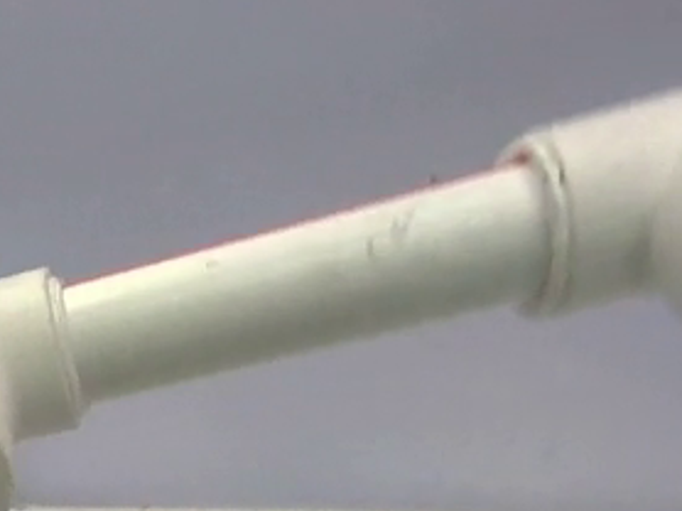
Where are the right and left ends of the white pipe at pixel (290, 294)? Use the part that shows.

(548, 223) and (74, 353)

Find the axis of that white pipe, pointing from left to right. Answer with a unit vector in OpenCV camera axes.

[0.97, -0.22, 0.12]

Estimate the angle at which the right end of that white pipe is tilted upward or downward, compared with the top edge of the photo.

15° upward.

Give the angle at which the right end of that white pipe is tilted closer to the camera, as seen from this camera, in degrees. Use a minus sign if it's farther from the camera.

-5

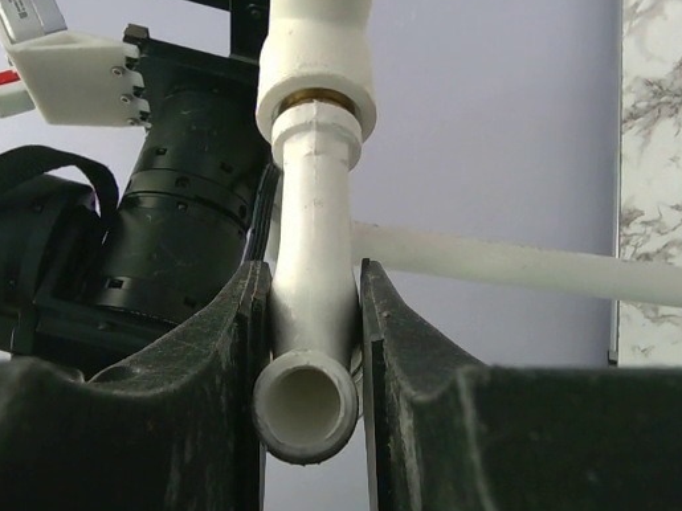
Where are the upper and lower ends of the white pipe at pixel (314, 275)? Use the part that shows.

(320, 102) and (307, 463)

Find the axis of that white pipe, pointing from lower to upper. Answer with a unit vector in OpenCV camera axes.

[0.00, -0.87, 0.49]

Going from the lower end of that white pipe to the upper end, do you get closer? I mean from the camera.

No.

